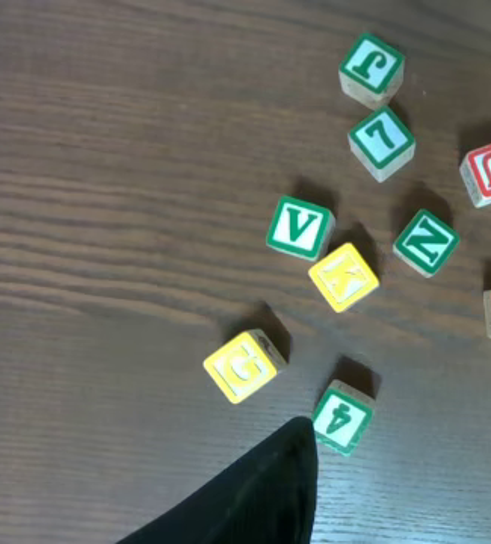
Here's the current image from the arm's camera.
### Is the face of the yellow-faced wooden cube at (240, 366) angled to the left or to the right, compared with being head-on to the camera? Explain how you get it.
Normal (right, down, forward): (-0.27, -0.06, -0.96)
Result: left

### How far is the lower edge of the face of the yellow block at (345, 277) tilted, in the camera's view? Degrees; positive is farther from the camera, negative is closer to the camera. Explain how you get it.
Normal (right, down, forward): (-0.27, -0.06, -0.96)
Result: -3

